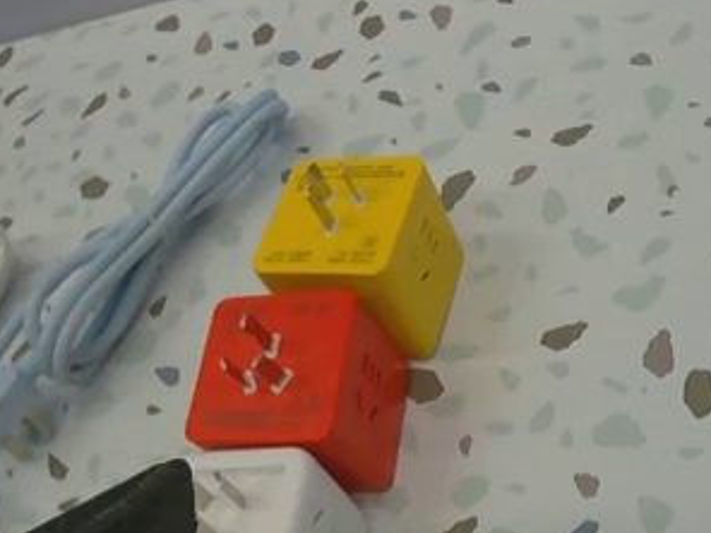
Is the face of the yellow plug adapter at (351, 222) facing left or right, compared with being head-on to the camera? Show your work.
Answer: Normal (right, down, forward): x=-0.37, y=-0.61, z=-0.70
Result: left
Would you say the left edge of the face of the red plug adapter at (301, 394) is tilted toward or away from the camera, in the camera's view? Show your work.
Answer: Normal (right, down, forward): x=-0.40, y=-0.50, z=-0.77
Result: away from the camera
